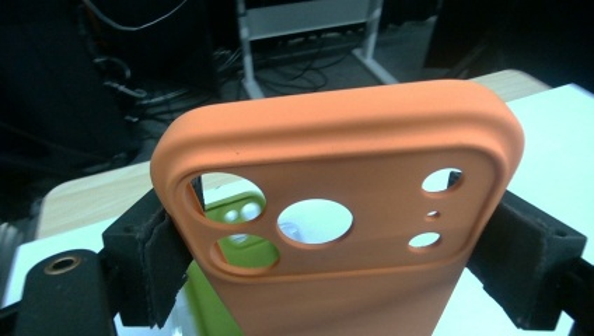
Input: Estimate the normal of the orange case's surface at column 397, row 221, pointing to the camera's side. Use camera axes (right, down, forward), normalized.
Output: x=0.00, y=0.62, z=-0.79
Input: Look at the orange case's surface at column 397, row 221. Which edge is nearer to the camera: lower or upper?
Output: The upper edge
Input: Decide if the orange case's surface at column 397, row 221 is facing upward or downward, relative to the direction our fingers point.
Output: Downward
